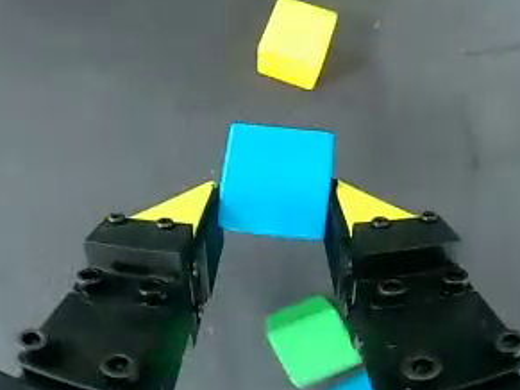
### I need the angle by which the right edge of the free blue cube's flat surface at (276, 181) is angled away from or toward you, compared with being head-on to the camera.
Toward by 1°.

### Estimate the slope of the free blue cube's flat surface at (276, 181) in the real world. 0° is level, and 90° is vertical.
7°.

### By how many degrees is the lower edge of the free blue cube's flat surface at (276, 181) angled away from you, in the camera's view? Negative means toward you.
-11

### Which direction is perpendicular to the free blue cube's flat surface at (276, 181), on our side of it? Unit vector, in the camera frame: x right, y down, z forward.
x=-0.06, y=-0.15, z=-0.99

